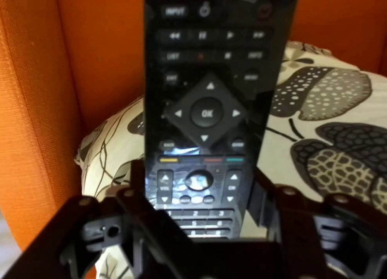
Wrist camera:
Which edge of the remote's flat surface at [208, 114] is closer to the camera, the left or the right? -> left
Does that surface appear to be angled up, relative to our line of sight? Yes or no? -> no
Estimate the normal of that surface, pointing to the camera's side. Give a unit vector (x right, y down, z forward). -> x=0.14, y=0.48, z=-0.87
